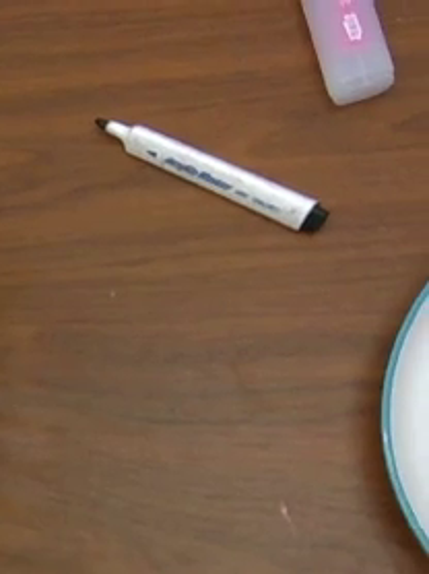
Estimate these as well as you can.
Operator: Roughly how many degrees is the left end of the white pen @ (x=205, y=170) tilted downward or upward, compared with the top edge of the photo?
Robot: Up by 24°.
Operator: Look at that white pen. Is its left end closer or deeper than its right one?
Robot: Deeper.
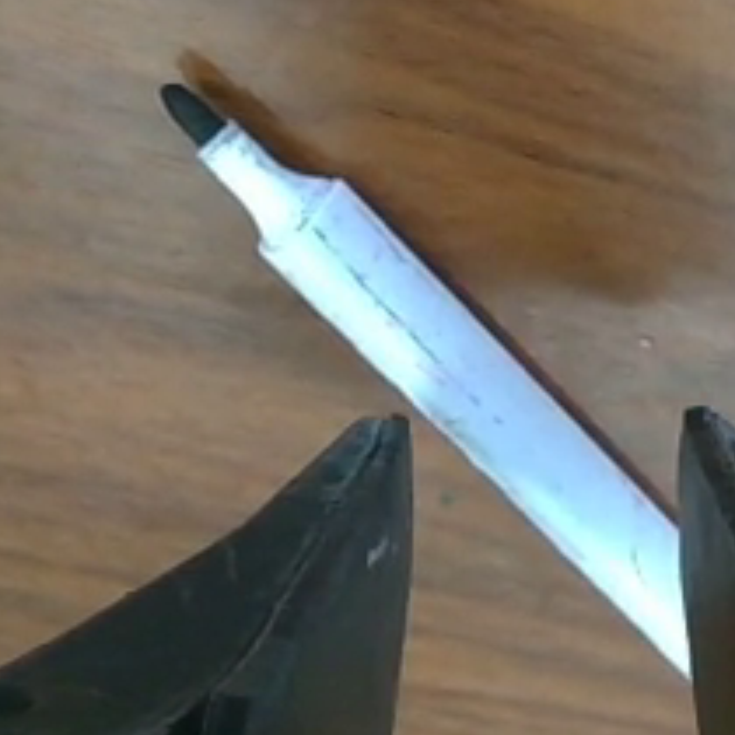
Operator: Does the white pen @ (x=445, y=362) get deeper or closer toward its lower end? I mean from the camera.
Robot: Deeper.
